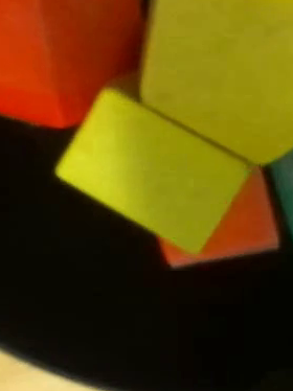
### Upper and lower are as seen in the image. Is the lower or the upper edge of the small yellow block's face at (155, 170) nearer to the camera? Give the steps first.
Normal (right, down, forward): (-0.12, 0.42, -0.90)
Result: upper

